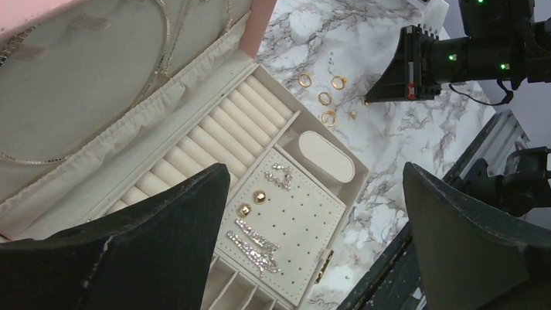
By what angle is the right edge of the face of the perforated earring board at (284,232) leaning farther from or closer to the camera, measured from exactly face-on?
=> Farther by 25°.
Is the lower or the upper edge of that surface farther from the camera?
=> Upper.
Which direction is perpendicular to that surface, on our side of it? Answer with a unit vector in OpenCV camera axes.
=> [0.41, -0.33, -0.85]
